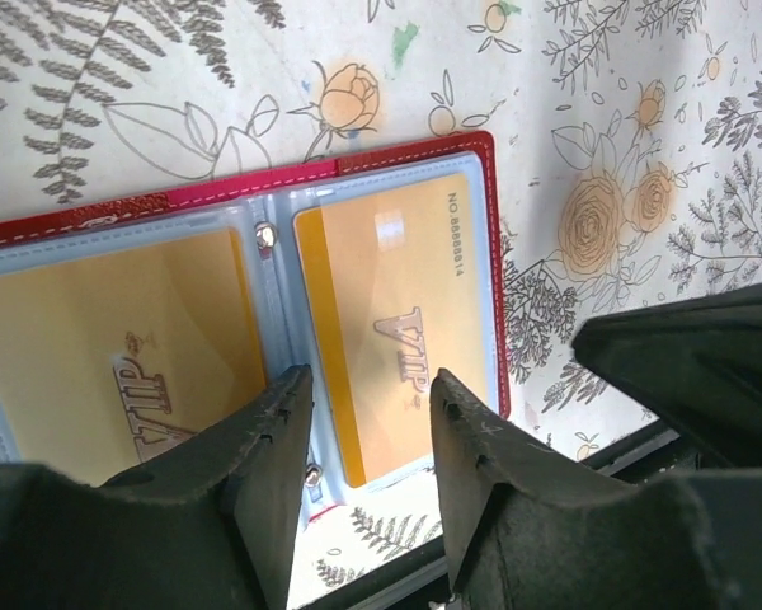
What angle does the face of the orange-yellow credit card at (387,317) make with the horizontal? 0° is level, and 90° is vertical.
0 degrees
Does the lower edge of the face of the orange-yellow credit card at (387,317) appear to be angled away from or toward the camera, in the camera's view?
away
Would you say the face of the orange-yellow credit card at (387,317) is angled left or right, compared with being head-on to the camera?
right
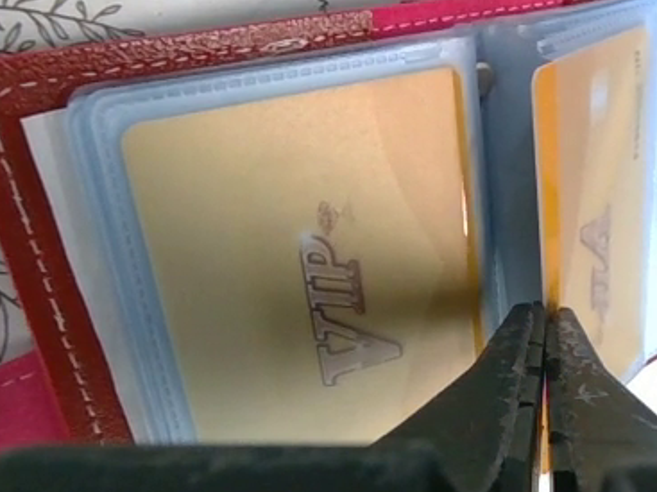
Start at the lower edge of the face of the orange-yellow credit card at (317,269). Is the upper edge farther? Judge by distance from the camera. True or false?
false
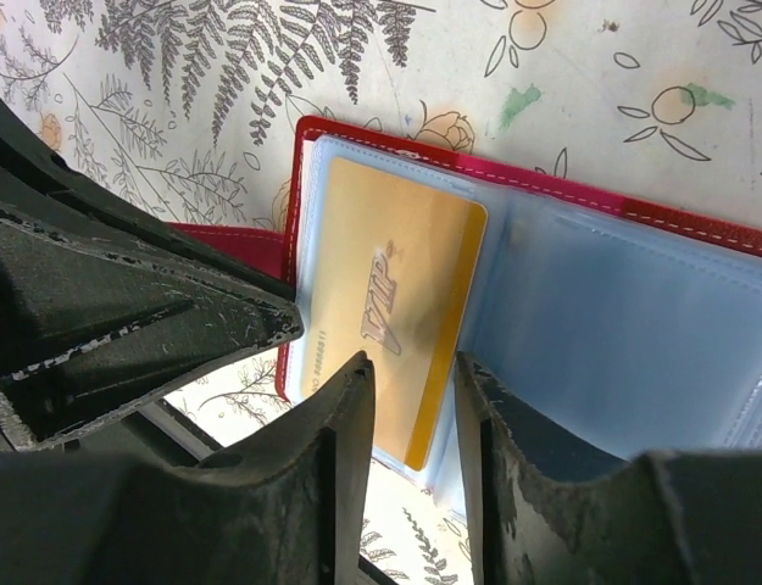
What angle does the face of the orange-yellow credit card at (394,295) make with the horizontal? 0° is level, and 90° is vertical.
1 degree
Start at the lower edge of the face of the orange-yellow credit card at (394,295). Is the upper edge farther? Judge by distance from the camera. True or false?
false
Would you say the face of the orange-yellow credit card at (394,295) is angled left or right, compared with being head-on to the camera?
left
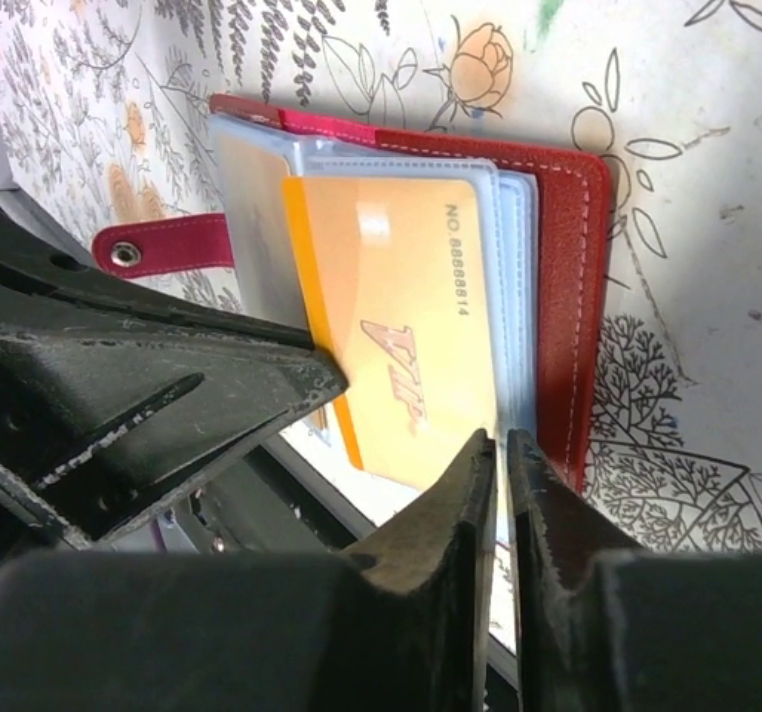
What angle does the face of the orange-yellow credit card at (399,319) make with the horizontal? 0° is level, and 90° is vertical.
14 degrees
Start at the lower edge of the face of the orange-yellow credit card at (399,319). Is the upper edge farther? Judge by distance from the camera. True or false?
false
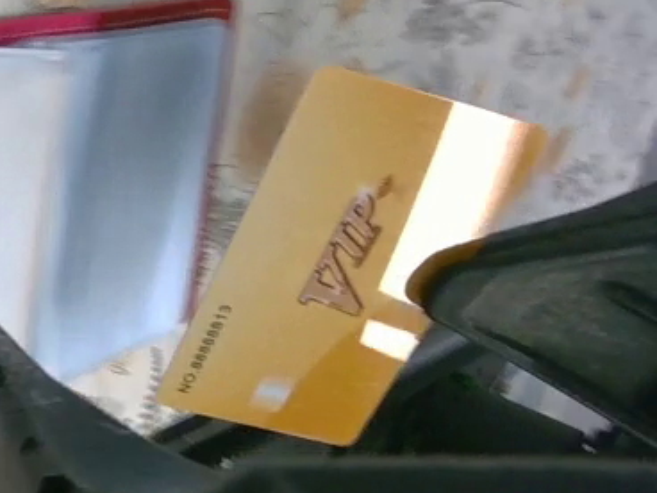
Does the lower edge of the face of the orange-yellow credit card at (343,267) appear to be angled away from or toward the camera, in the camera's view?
away
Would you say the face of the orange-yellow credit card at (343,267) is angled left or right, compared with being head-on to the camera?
right
